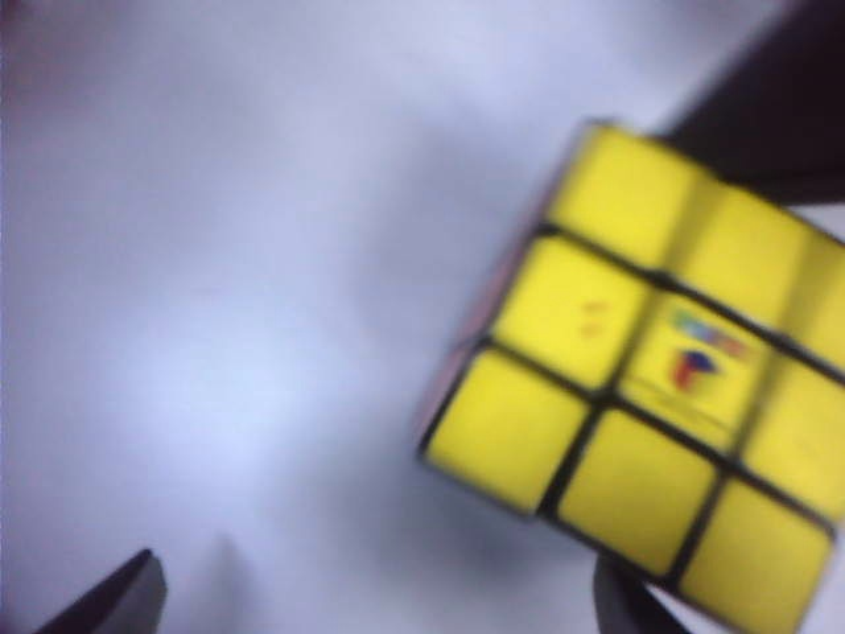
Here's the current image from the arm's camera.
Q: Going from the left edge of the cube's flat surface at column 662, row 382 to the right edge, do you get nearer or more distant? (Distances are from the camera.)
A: More distant.
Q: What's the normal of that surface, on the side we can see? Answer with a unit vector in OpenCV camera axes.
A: [0.08, -0.21, -0.97]
